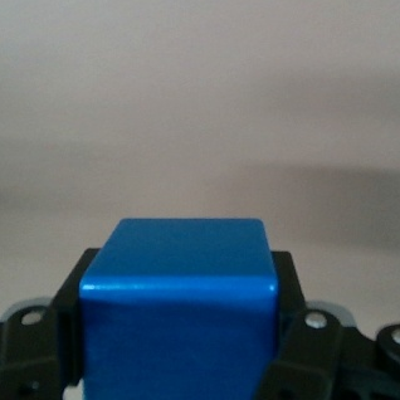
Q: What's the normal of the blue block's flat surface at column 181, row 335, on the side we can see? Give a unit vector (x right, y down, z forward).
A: [-0.04, 0.29, -0.95]
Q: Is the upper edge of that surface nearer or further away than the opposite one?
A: nearer
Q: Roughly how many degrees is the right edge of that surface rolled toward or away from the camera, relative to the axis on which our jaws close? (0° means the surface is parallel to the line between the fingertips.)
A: 0°
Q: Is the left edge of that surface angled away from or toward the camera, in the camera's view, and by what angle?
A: 5° away
